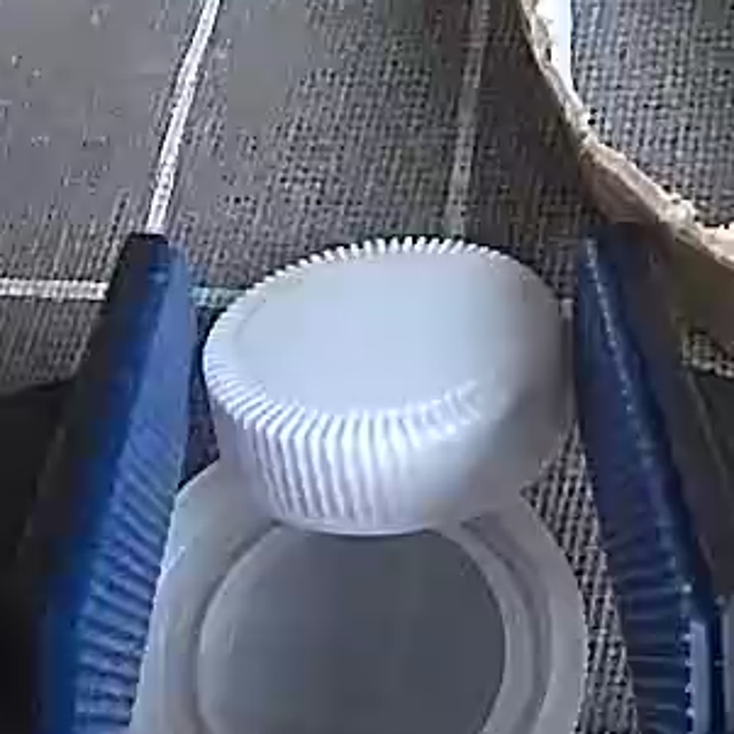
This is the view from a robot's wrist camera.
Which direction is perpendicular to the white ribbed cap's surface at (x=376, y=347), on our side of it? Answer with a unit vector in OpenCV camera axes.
(-0.07, -0.73, -0.68)
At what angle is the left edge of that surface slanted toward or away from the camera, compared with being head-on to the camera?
Away by 5°
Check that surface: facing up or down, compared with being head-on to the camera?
Up
